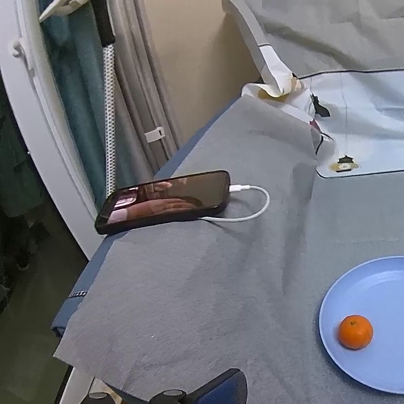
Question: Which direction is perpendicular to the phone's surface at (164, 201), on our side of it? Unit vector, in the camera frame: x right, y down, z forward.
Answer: (-0.21, -0.81, -0.55)

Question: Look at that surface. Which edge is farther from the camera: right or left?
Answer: left

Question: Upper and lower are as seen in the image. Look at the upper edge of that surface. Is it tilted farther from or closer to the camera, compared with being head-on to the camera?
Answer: farther

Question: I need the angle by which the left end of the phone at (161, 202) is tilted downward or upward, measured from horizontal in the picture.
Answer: 12° down

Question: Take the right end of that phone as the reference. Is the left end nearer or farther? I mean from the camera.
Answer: farther

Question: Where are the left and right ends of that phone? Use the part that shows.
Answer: (93, 219) and (231, 189)

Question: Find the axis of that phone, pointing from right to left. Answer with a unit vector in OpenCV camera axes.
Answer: (-0.98, 0.16, 0.15)

